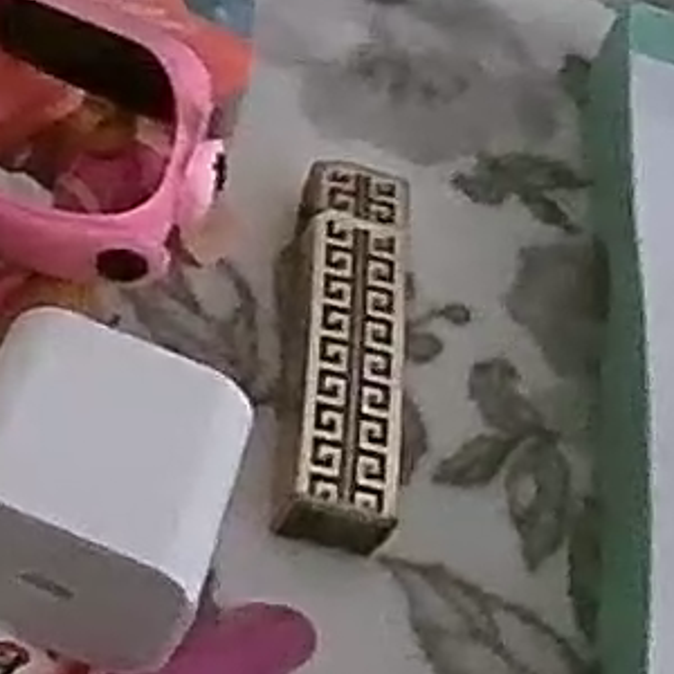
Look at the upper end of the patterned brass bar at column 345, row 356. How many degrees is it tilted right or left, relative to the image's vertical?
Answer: 2 degrees right.
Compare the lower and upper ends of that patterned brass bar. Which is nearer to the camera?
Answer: Lower.
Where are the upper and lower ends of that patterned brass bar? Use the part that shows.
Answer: column 346, row 160 and column 335, row 552
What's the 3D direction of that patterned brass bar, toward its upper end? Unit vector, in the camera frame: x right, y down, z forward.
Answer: x=0.03, y=-0.82, z=0.57
